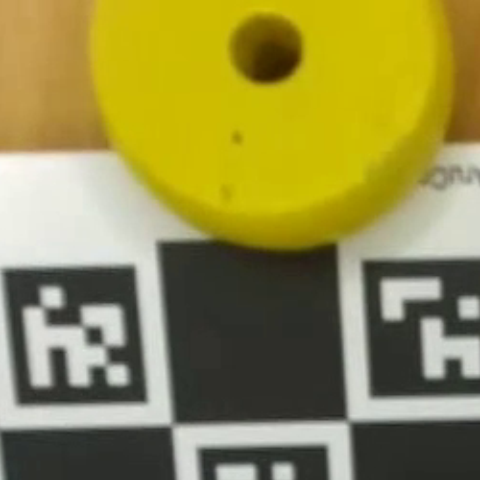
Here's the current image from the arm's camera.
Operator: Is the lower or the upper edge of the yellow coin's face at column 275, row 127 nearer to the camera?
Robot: Lower.
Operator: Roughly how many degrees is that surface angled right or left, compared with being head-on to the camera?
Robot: Left by 14 deg.
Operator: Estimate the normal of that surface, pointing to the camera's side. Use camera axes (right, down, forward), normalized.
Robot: x=-0.26, y=-0.28, z=-0.92
